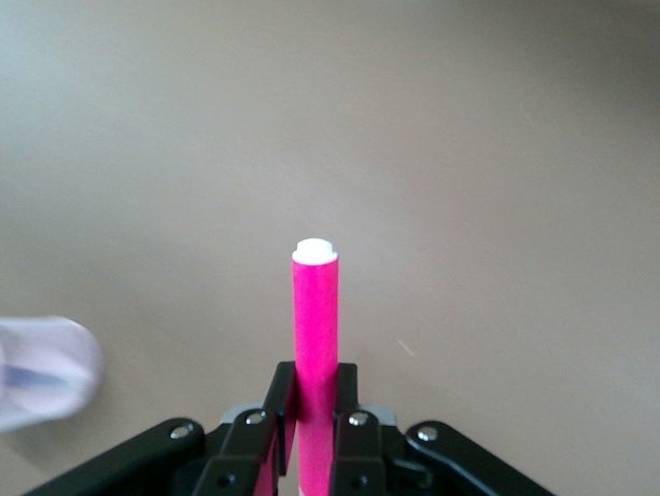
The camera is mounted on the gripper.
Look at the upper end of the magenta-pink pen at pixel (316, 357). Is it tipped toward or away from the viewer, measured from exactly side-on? toward the viewer
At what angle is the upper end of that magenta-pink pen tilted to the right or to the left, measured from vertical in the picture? 0 deg
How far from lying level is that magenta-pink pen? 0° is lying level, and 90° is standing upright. 26 deg
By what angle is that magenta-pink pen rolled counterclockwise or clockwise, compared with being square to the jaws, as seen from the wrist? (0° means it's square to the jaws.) 2 deg clockwise
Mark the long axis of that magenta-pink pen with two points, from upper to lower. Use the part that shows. (316, 238) and (316, 495)
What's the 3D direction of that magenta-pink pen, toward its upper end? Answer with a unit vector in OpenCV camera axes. x=0.01, y=-0.96, z=-0.27
